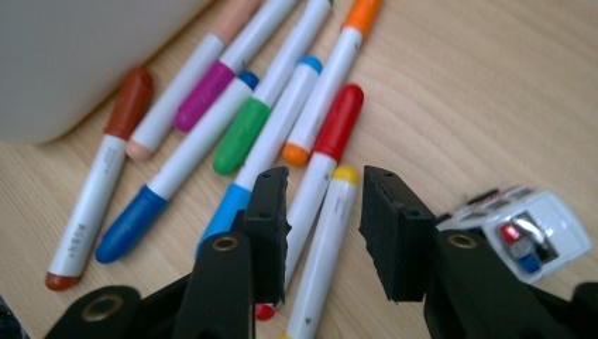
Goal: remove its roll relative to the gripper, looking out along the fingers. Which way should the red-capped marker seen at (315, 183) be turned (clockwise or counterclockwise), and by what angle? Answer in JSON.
{"turn": "CCW", "degrees": 23}
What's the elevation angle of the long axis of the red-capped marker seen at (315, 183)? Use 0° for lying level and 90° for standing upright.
1 degree
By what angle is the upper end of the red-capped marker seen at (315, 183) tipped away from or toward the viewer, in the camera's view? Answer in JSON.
{"direction": "away", "degrees": 10}
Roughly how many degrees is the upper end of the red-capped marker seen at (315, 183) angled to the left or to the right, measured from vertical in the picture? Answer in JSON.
{"direction": "right", "degrees": 20}
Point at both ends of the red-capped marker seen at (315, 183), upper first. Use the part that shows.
(352, 83) and (278, 285)
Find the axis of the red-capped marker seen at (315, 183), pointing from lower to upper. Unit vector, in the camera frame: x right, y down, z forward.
[0.35, -0.92, 0.17]
